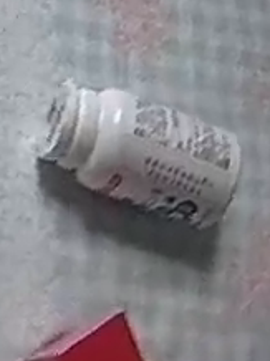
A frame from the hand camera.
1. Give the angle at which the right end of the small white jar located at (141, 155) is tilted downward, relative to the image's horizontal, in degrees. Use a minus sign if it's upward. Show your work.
Ends: right (235, 188); left (46, 122)
Result: 19
